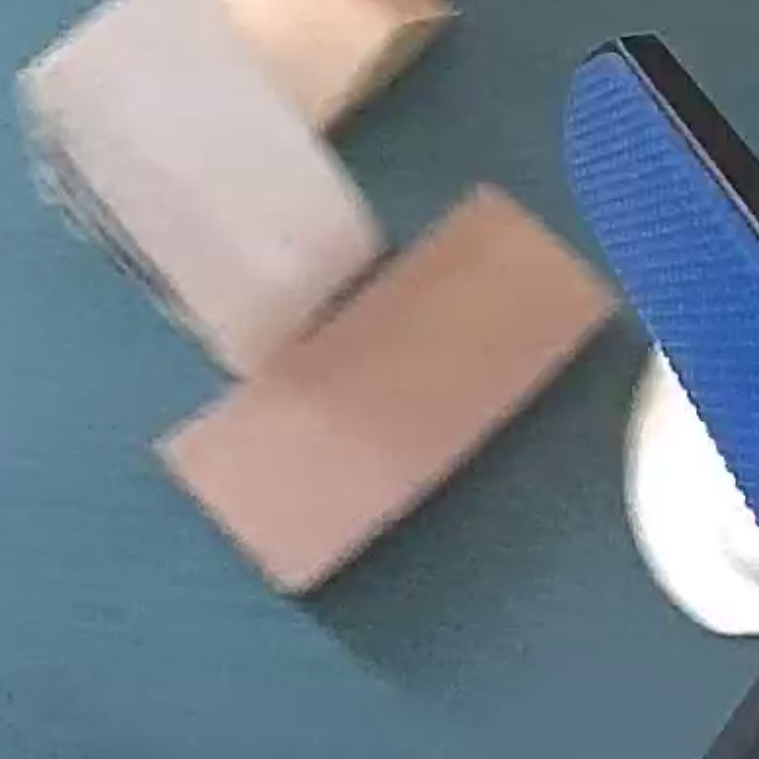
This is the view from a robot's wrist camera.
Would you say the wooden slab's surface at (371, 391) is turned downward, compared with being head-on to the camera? no
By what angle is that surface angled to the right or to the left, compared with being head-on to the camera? right by 9 deg
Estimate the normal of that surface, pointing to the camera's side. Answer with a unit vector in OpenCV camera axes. (0.16, -0.22, -0.96)
